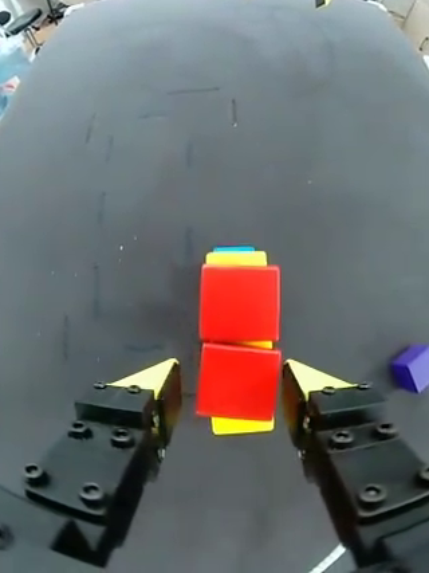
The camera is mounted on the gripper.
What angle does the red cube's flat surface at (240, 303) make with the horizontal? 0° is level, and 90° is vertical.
5°

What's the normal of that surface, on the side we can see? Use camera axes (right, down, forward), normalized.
[-0.05, -0.05, -1.00]

